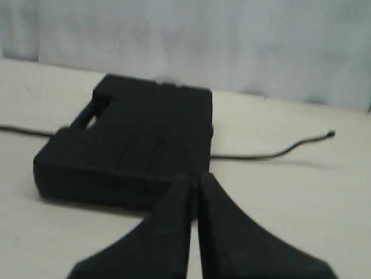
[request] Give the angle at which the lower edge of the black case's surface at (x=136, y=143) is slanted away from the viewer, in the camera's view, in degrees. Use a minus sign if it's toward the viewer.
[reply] -54
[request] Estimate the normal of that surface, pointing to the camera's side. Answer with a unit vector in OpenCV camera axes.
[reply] [0.11, -0.82, -0.57]
